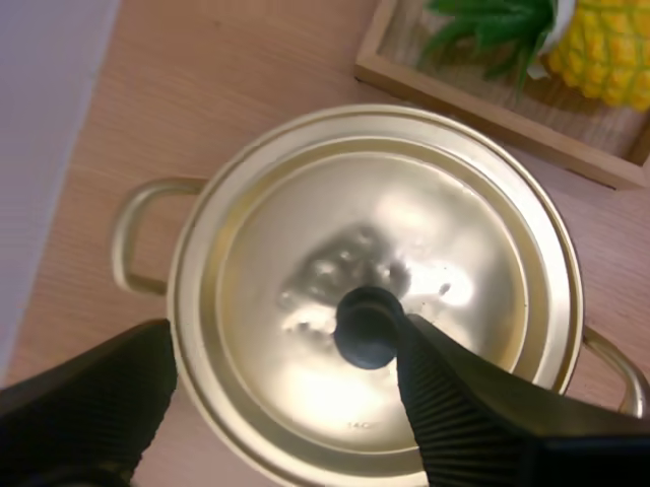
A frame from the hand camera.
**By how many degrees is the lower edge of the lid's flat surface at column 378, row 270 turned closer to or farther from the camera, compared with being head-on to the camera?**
11 degrees farther.

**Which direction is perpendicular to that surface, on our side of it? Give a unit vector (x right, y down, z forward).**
[-0.10, 0.12, -0.99]

